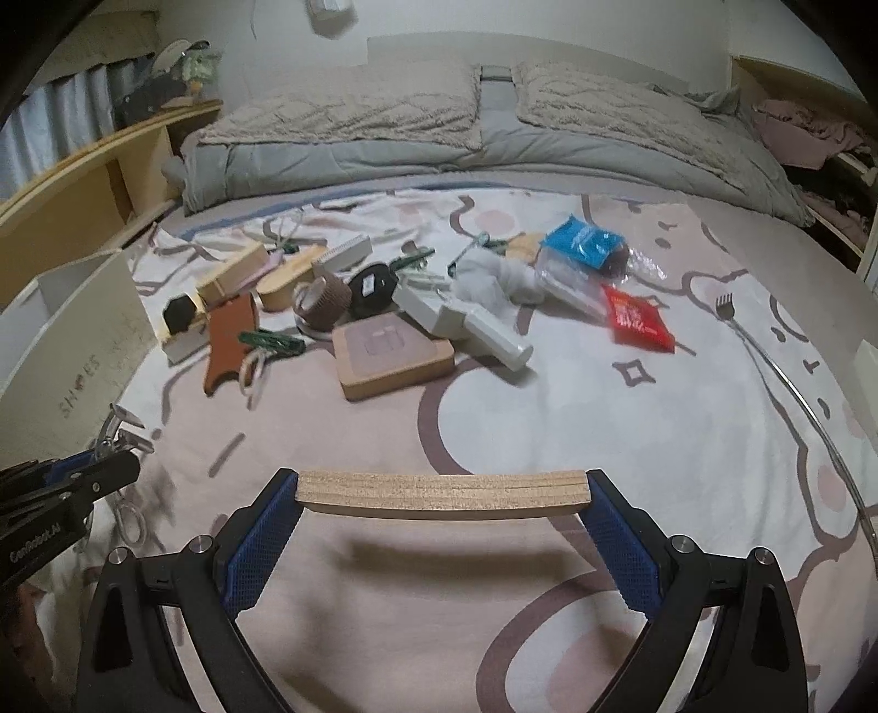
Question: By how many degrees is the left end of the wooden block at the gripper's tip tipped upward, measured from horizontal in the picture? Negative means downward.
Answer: 0

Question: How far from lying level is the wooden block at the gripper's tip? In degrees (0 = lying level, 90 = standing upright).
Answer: 1 degree

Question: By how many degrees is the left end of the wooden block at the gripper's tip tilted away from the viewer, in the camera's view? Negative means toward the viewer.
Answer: 2

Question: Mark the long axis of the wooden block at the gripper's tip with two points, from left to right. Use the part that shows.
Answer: [296, 491] and [589, 490]

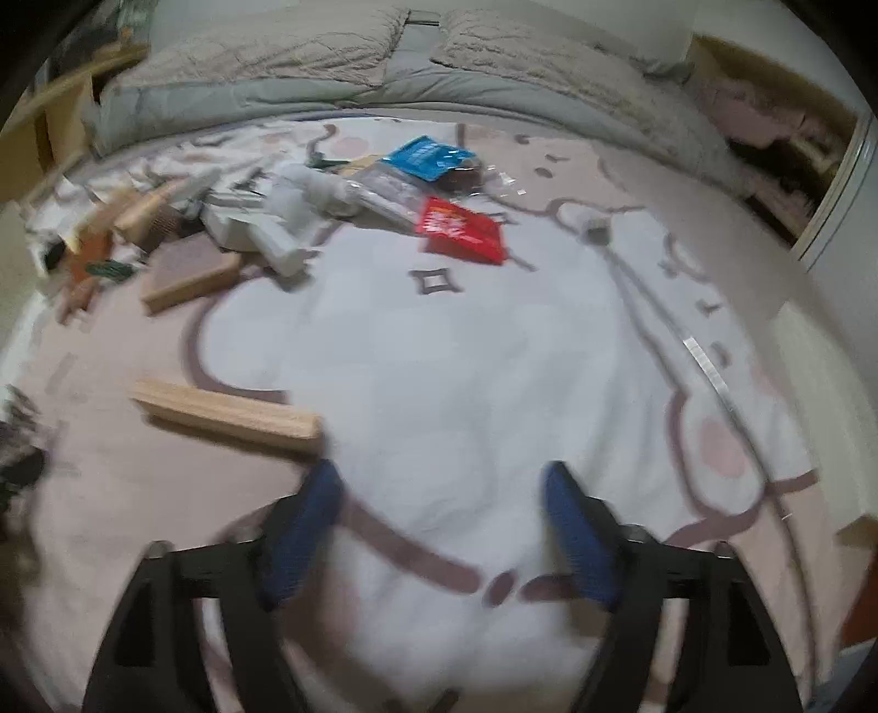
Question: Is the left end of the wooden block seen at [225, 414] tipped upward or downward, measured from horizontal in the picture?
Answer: Up

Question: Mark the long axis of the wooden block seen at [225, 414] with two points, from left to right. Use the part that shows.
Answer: [131, 389] and [323, 435]

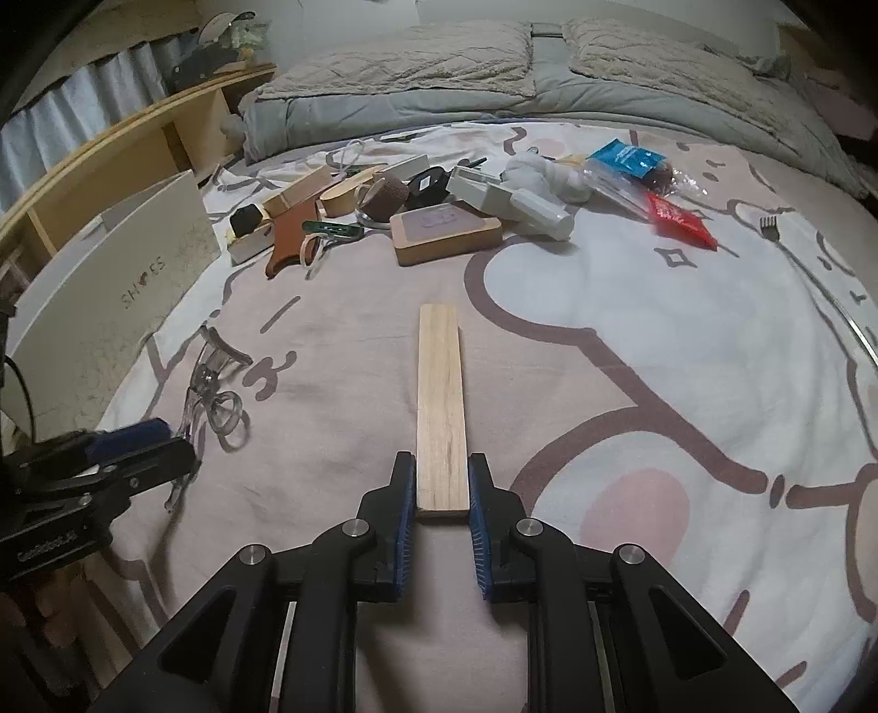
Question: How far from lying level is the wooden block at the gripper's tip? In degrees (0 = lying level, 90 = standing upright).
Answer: 0 degrees

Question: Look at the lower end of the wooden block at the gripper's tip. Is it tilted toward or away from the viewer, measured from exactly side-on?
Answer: Toward

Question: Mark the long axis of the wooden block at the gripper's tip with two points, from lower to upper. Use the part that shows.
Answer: [442, 515] and [438, 303]

